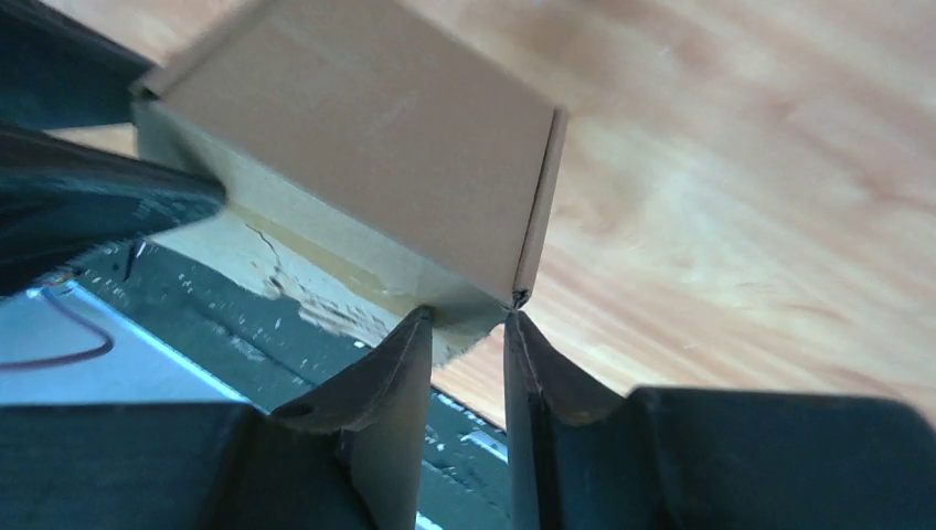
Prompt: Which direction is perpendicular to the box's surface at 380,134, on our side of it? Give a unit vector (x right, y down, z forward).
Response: (0.43, -0.41, -0.80)

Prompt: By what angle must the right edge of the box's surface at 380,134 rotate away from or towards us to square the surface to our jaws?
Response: Turn it towards us by 26°

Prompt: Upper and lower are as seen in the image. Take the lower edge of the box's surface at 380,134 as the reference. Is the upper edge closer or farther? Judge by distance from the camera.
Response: Farther

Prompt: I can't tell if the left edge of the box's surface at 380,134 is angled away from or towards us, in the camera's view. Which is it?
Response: Towards

